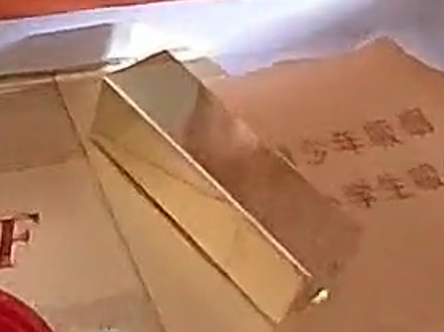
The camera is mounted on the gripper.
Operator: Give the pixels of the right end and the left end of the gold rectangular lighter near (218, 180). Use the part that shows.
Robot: (329, 289) and (106, 73)
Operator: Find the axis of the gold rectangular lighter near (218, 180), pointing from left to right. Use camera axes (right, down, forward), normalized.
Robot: [0.68, 0.65, -0.34]
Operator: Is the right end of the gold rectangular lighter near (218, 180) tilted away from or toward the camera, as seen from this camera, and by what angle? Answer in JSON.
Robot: {"direction": "toward", "degrees": 20}
